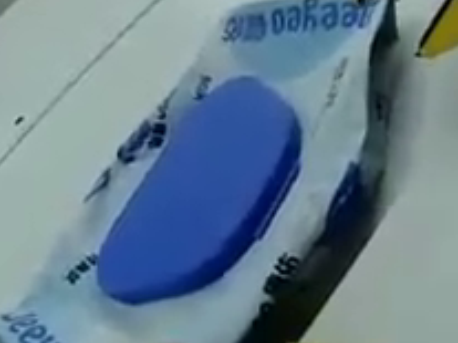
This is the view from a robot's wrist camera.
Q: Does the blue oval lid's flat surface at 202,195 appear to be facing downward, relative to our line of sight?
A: No.
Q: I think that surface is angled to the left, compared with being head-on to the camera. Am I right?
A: Yes.
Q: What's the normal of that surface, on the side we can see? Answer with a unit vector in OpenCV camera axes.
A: [-0.53, -0.60, -0.61]
